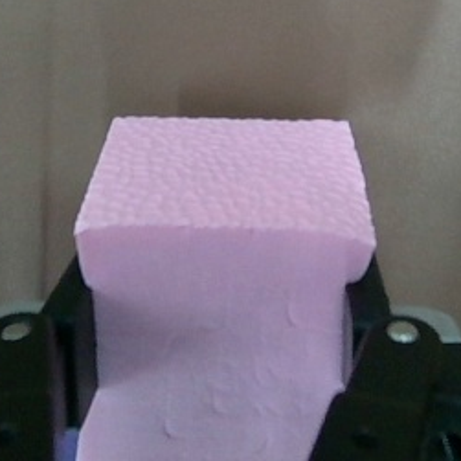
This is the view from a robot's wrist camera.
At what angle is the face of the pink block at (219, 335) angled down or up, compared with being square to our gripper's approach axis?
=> down by 11 degrees
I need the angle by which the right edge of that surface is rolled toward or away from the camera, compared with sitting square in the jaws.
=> away from the camera by 3 degrees
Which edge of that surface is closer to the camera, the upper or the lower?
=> the upper edge
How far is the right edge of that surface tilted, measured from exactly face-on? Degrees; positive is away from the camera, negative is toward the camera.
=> 0
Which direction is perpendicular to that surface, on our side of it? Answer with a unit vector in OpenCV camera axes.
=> [0.01, 0.53, -0.85]
